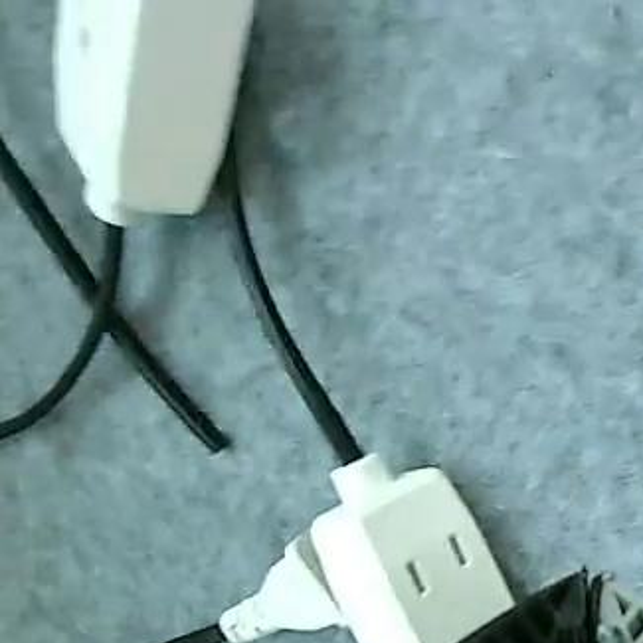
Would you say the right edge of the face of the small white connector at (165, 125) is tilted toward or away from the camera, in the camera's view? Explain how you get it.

Normal (right, down, forward): [-0.08, 0.64, -0.77]
Result: Toward.

